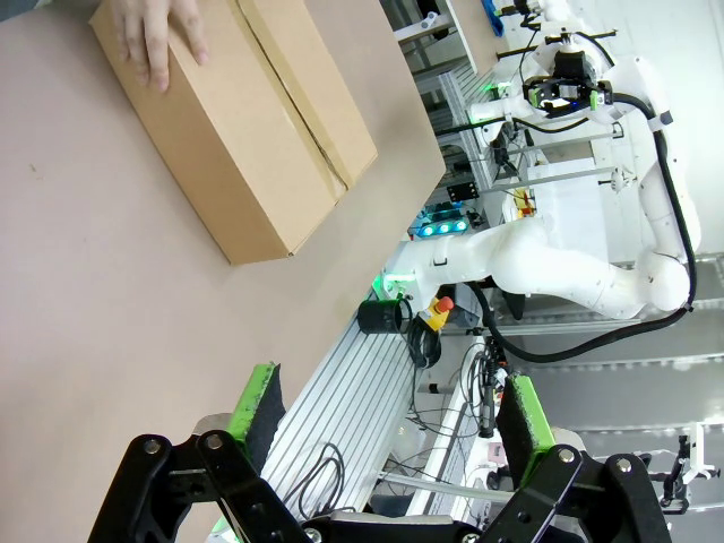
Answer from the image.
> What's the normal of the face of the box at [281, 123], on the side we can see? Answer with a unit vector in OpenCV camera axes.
(0.80, -0.08, -0.60)
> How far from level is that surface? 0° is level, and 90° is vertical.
2 deg
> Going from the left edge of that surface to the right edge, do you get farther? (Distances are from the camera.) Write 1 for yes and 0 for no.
1
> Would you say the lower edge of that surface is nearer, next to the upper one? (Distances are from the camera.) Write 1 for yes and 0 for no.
1
